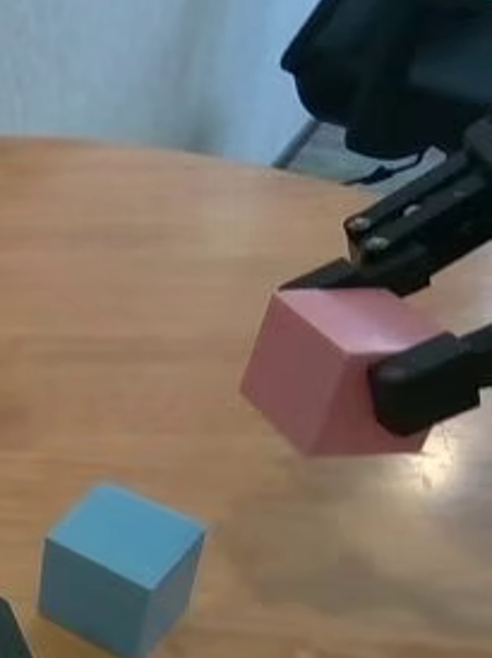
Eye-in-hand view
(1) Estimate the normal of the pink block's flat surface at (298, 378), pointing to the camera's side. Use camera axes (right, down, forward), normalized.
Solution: x=-0.83, y=0.00, z=-0.56
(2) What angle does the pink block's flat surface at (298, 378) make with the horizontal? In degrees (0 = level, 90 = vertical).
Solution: 81°.
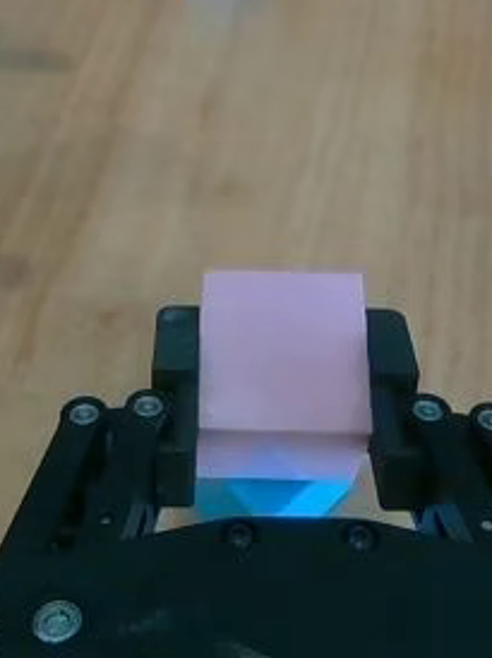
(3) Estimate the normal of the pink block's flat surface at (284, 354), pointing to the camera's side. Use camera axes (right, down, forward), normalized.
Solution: x=0.08, y=-0.43, z=-0.90
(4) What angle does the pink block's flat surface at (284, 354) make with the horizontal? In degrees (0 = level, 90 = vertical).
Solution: 6°.
